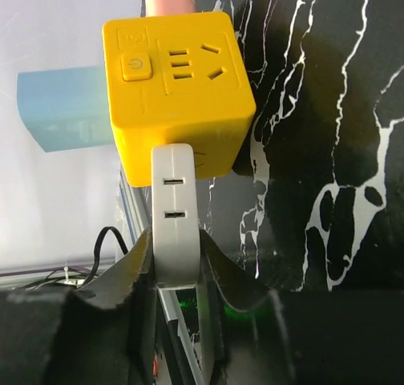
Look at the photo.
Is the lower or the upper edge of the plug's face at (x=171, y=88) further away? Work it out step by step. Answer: Normal (right, down, forward): x=0.06, y=-0.34, z=-0.94
Result: Upper.
